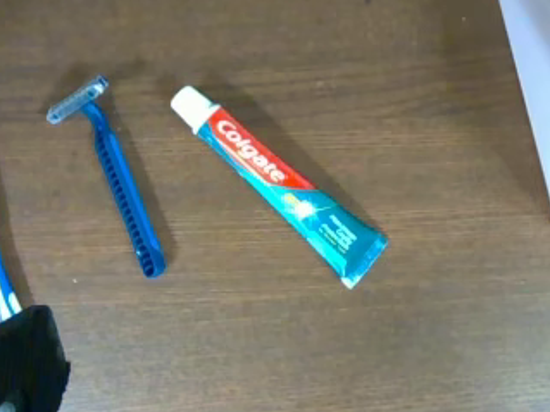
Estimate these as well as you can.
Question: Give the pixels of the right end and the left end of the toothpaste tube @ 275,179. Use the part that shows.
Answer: 371,264 and 178,92

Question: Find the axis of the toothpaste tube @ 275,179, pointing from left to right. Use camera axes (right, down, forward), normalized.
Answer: x=0.75, y=0.66, z=0.04

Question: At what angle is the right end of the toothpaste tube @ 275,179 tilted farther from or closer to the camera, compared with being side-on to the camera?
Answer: 1° farther from the camera

